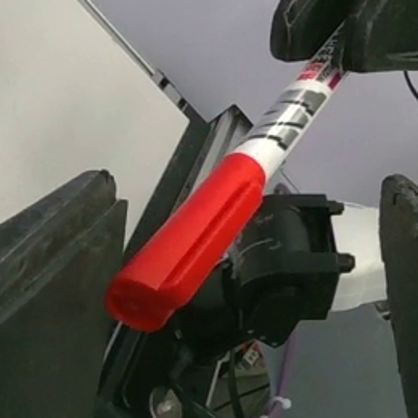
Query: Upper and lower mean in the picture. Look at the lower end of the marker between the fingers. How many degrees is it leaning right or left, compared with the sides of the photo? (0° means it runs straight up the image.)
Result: 37° left
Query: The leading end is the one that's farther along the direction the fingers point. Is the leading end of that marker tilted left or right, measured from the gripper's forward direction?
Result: right
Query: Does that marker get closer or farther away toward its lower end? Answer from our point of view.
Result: closer
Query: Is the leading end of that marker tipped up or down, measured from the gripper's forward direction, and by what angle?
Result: 18° down
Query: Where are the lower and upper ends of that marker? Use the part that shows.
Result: (127, 329) and (344, 44)
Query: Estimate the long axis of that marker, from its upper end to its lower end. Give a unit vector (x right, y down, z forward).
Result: x=-0.47, y=0.60, z=-0.65
